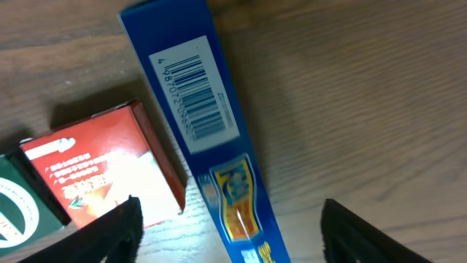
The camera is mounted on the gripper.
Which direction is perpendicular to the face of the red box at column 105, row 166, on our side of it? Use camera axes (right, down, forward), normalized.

(0.15, 0.30, -0.94)

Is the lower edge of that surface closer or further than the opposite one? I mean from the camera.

Further.

